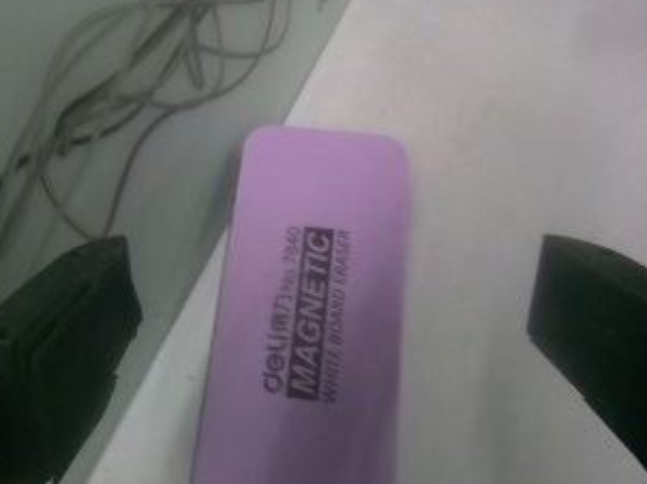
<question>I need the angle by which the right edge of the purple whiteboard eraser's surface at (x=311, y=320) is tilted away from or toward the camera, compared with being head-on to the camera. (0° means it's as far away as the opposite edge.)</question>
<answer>4 deg away from the camera</answer>
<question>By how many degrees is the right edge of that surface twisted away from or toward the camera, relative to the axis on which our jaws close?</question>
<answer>1 deg away from the camera</answer>
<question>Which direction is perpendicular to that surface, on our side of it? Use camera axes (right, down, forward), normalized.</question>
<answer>x=0.09, y=-0.26, z=-0.96</answer>
